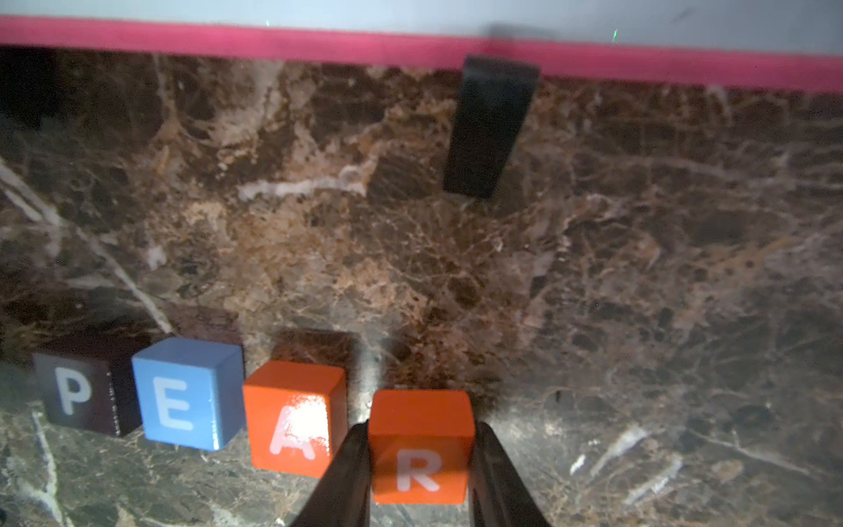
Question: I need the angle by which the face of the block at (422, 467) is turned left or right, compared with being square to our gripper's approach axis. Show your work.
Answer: Normal (right, down, forward): [0.00, 0.33, -0.95]
Fingers: [0.00, -0.43, 0.90]
Result: 0°

